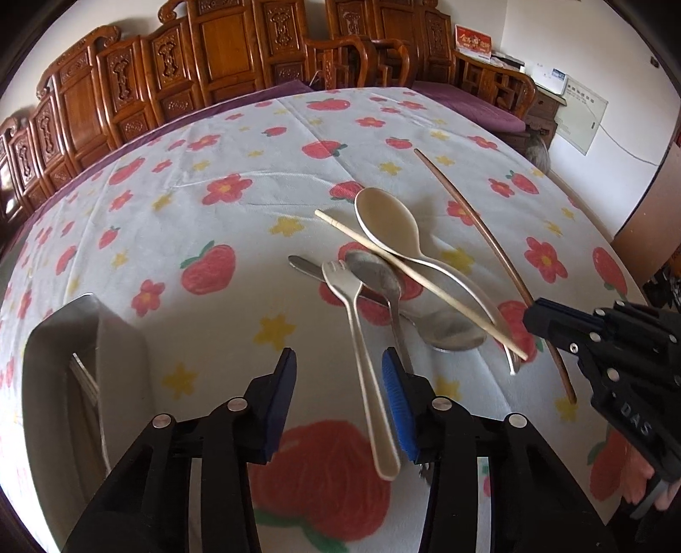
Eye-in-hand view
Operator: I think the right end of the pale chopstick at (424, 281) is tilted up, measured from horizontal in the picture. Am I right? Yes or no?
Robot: No
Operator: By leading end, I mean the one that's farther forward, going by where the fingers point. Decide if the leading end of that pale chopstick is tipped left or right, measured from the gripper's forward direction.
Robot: Left
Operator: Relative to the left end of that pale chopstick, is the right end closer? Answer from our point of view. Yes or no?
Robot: Yes
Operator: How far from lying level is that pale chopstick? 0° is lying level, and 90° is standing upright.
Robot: 7 degrees
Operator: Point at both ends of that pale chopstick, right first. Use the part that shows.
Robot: (527, 358) and (314, 211)
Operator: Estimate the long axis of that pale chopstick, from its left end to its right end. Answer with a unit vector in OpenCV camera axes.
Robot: (0.68, 0.53, -0.51)
